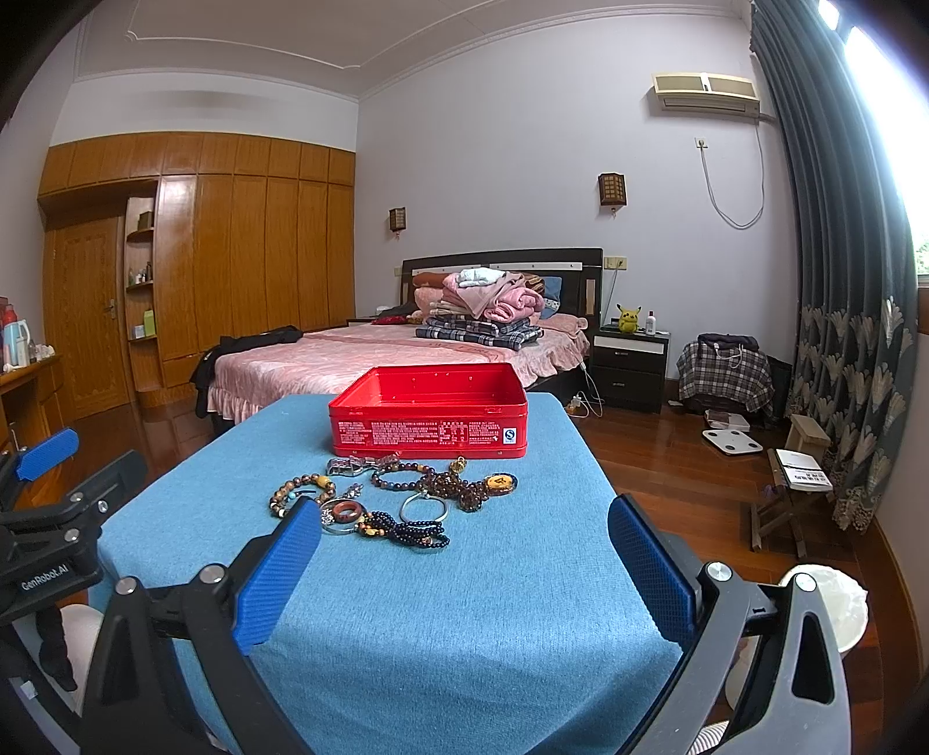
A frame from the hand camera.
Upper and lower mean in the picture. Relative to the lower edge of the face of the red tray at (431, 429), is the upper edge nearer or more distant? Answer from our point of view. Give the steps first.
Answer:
Normal (right, down, forward): [-0.03, 0.23, -0.97]
Result: Nearer.
